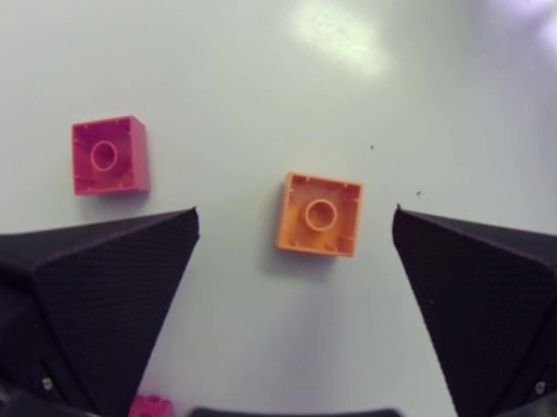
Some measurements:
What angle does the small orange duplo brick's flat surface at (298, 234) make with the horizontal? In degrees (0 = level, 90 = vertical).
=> 2°
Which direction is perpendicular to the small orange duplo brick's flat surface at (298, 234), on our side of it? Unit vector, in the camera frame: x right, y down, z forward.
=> (0.05, 0.00, -1.00)
